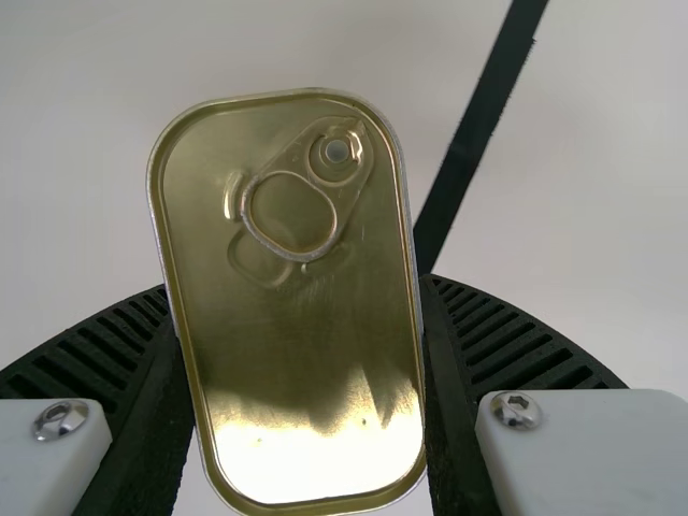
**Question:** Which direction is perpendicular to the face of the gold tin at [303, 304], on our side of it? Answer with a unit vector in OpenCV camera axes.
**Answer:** (0.05, 0.05, -1.00)

